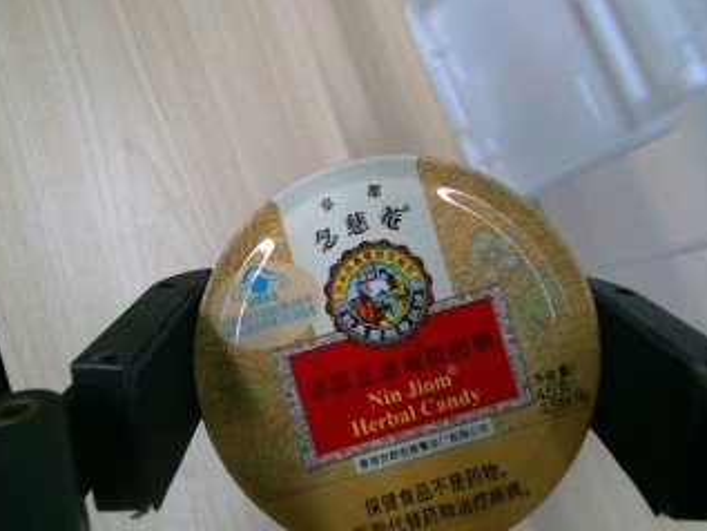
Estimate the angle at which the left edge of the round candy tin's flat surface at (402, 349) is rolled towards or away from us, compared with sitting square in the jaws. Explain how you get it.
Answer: Normal (right, down, forward): (0.02, 0.01, -1.00)
Line between the fingertips: (1.00, 0.01, 0.04)
Result: 1 degree away from us
